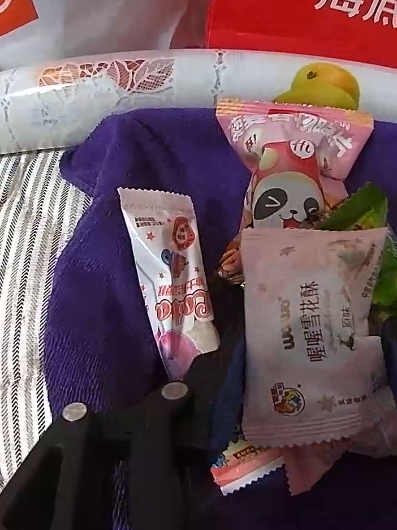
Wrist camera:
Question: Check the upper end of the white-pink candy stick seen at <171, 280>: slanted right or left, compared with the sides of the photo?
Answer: left

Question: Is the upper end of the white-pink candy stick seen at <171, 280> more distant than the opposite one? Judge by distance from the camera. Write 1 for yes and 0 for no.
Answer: 1

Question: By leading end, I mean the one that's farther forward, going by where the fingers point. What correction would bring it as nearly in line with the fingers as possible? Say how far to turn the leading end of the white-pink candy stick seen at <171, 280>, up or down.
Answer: turn it 58 degrees down

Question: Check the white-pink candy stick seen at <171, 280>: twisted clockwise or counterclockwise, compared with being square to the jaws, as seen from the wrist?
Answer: counterclockwise

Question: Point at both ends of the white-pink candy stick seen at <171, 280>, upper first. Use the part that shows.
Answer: <158, 182> and <192, 375>

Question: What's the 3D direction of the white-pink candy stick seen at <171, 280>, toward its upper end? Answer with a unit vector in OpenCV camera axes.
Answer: x=-0.18, y=-0.95, z=0.26

